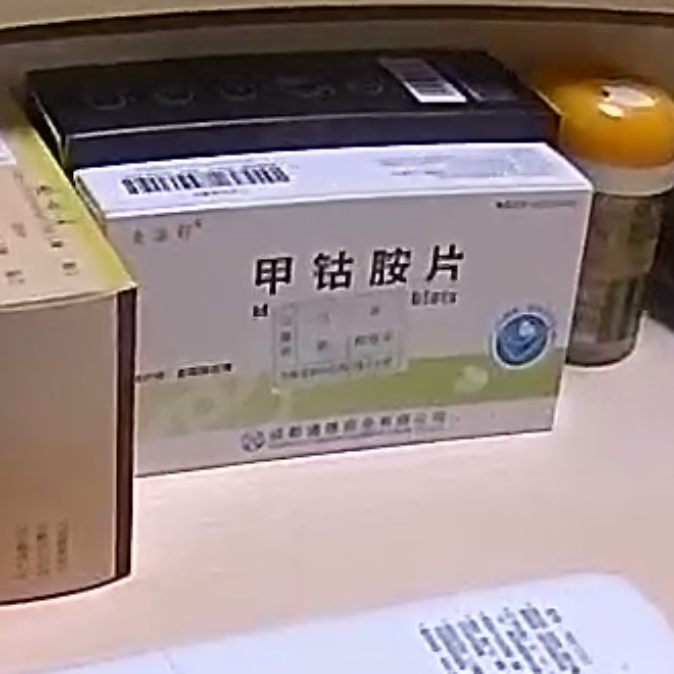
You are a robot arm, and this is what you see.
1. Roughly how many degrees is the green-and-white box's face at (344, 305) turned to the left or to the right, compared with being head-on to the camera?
25° to the right
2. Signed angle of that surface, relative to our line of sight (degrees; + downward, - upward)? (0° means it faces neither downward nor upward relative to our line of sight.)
29
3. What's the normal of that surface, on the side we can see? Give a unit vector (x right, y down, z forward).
x=0.37, y=0.47, z=-0.80
